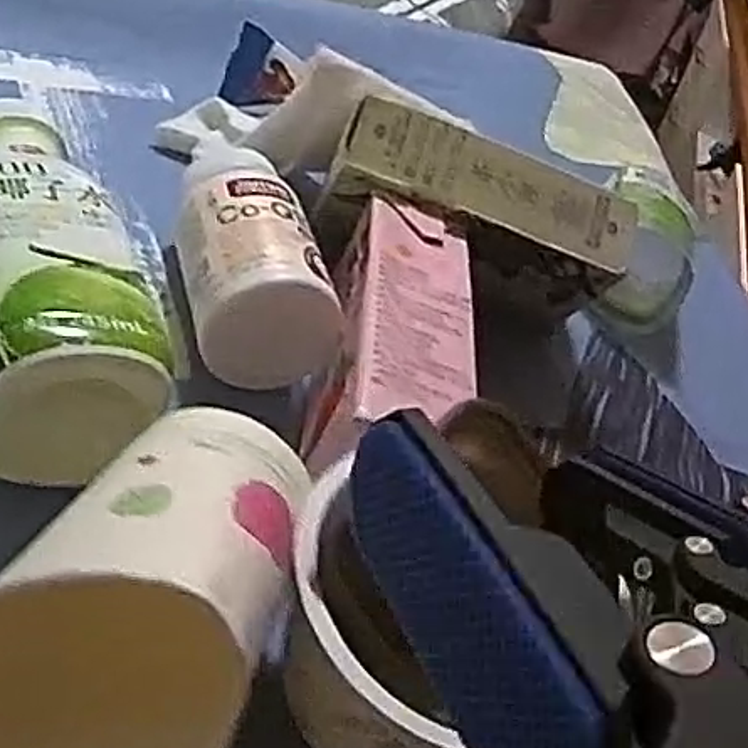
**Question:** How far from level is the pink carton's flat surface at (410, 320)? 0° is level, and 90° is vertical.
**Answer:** 2 deg

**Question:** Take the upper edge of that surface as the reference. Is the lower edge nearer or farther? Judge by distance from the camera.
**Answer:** nearer

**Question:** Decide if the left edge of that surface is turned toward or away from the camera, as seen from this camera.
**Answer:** toward the camera

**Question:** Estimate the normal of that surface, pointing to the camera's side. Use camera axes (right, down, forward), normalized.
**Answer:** (0.40, -0.71, -0.58)

